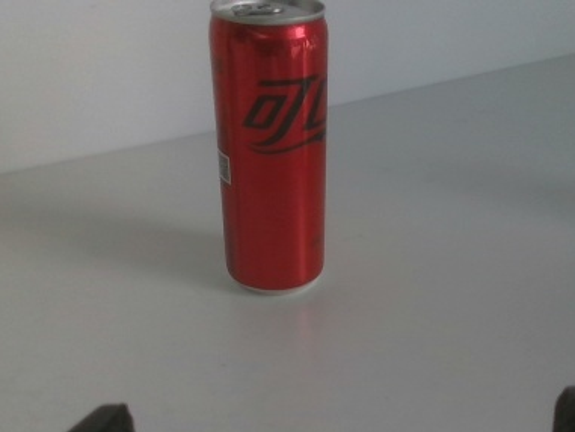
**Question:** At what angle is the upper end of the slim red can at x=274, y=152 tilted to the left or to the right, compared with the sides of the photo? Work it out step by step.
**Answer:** Ends: upper x=269, y=0; lower x=278, y=292
Result: 2° left

